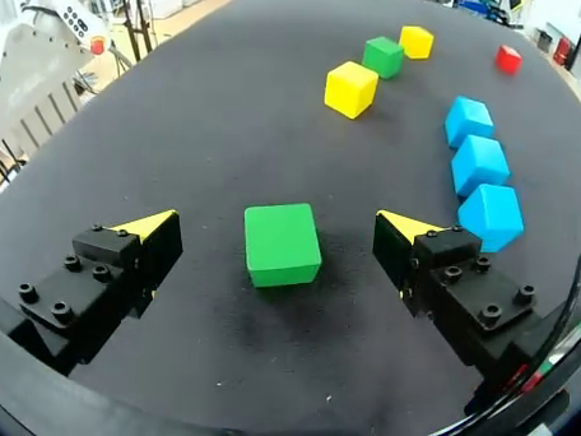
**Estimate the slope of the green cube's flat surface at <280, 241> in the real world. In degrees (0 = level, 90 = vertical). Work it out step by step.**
Normal (right, down, forward): (0.02, -0.48, -0.88)
Up: (0.03, -0.47, -0.88)
Result: 1 degree.

